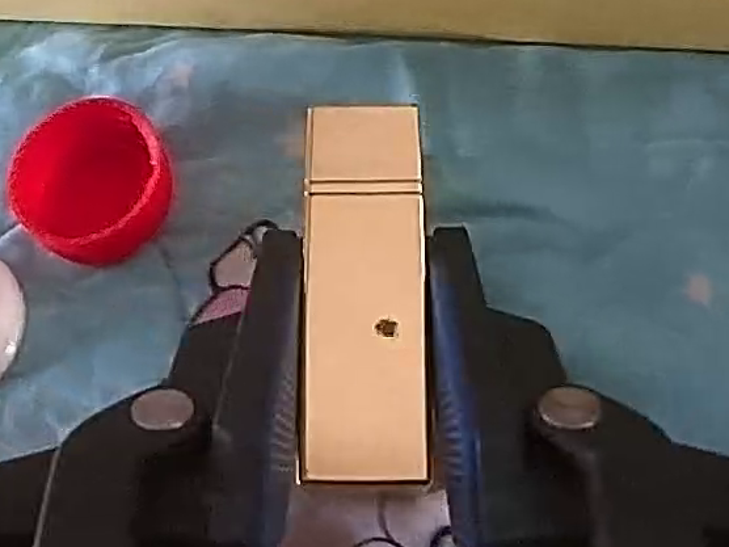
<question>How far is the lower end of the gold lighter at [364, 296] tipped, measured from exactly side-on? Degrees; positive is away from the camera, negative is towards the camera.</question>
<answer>-18</answer>
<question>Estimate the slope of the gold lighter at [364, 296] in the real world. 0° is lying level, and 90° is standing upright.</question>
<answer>2°</answer>
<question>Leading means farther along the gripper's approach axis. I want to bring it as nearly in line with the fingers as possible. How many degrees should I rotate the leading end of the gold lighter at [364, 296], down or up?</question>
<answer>turn it 40° down</answer>
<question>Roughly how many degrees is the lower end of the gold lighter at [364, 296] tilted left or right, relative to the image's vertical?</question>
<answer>1° left</answer>
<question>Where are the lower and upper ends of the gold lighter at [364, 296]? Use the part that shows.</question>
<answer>[360, 488] and [368, 104]</answer>
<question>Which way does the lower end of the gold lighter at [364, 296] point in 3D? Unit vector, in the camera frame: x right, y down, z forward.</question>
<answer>x=-0.02, y=0.95, z=-0.32</answer>
